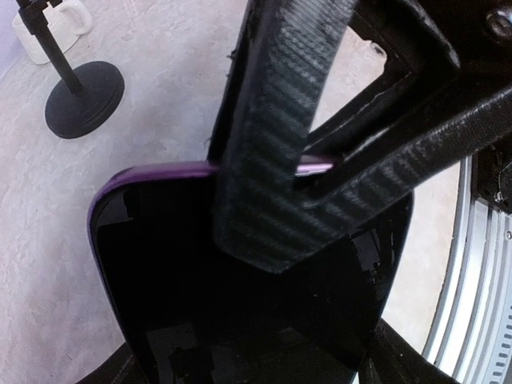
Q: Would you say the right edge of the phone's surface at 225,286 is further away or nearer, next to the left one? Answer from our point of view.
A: further away
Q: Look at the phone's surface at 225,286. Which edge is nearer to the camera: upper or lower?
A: the upper edge
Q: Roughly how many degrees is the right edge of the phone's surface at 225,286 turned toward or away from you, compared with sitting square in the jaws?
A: away from me by 12 deg
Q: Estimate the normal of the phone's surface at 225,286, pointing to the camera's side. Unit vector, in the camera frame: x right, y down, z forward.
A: [0.21, 0.37, -0.91]
